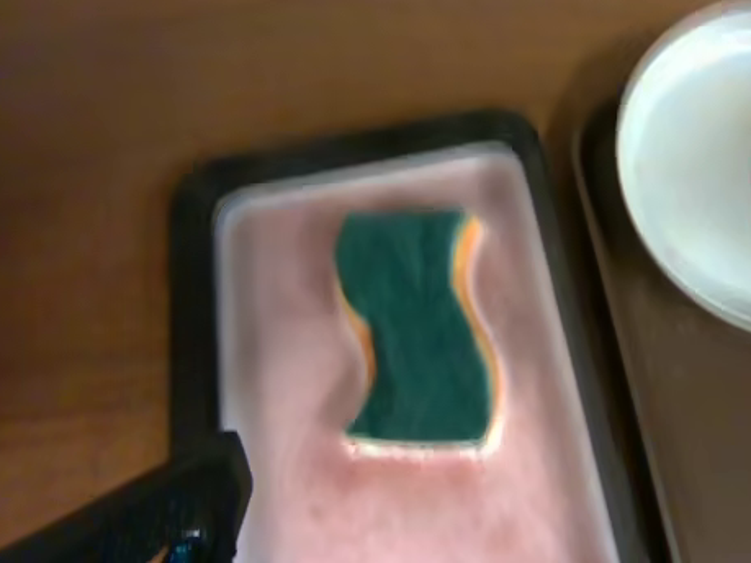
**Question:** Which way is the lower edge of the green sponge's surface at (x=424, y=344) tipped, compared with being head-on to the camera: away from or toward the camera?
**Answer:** toward

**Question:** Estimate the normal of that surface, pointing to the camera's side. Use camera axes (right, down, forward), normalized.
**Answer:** [-0.21, -0.33, -0.92]

